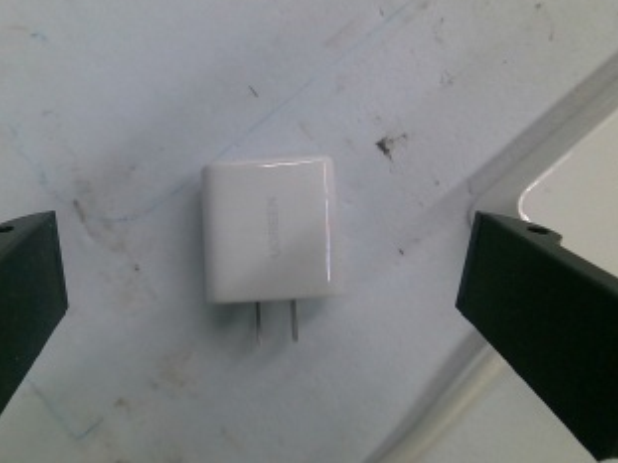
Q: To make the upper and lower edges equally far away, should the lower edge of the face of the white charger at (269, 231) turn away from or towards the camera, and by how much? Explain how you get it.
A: Normal (right, down, forward): [0.15, -0.07, -0.99]
Result: Turn it away from the camera by 4°.
